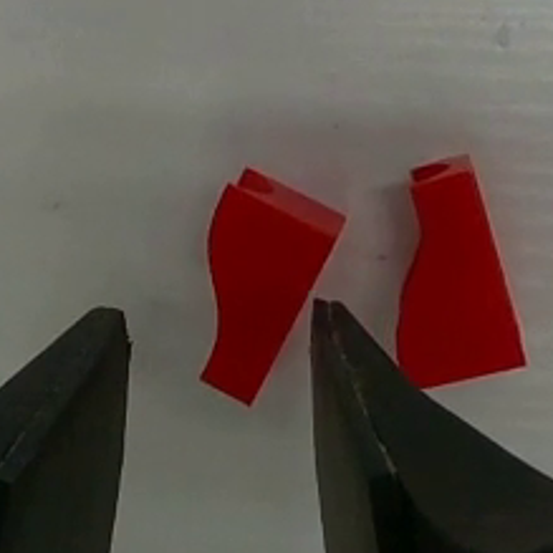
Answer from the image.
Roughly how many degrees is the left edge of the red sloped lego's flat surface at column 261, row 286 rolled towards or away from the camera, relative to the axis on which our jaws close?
Away from the camera by 12°.
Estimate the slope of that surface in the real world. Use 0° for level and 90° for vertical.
3°.
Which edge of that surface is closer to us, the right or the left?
The right edge.
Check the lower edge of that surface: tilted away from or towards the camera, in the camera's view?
Away from the camera.
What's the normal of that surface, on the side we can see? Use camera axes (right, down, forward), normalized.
(-0.19, 0.24, -0.95)
